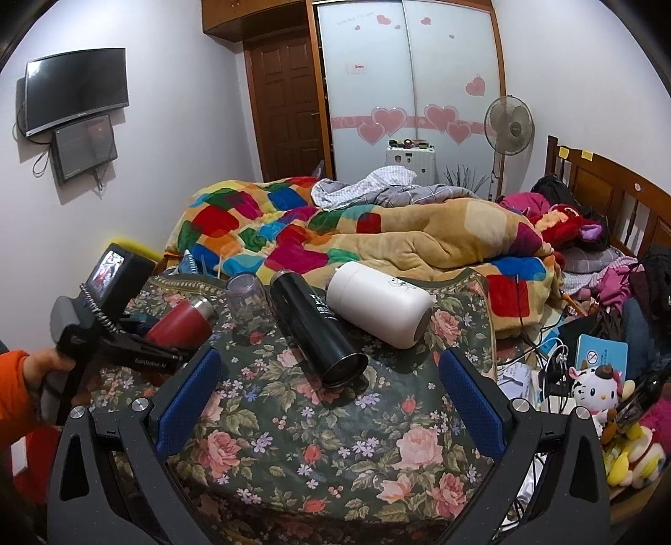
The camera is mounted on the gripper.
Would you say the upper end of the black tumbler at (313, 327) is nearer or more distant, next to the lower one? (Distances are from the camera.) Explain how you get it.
Ends: upper (277, 272); lower (351, 381)
Axis, lower to upper (right, down, forward): (-0.48, -0.49, 0.73)
Result: More distant.
